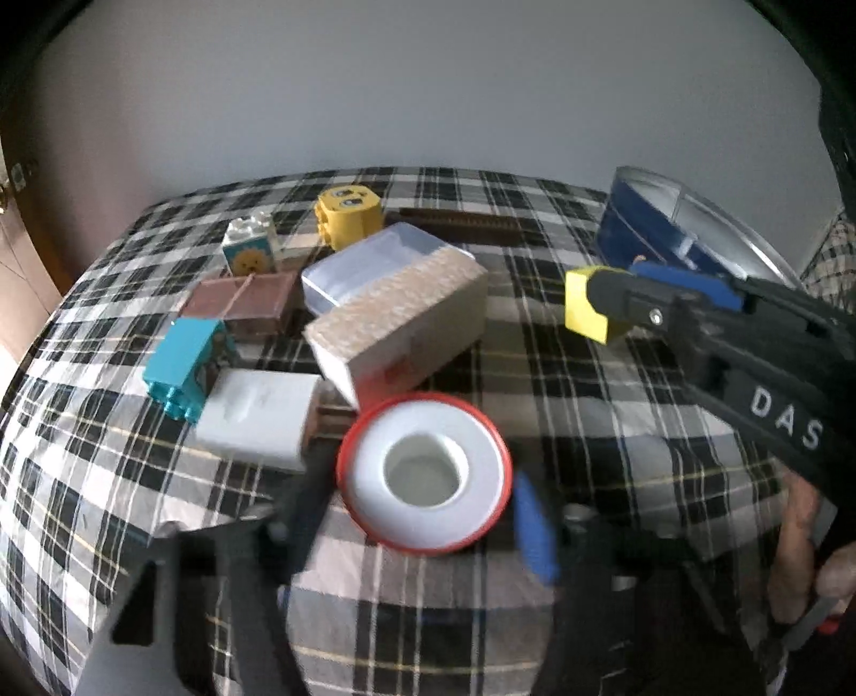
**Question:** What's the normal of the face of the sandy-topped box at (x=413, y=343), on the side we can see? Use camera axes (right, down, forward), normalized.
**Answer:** [0.71, 0.47, -0.52]

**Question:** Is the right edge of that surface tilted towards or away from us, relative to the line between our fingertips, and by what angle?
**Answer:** 44° away.

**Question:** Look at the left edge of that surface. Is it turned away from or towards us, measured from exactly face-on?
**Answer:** Towards.

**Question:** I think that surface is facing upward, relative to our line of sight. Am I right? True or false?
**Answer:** False.

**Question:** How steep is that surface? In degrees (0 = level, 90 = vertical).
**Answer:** 84°.

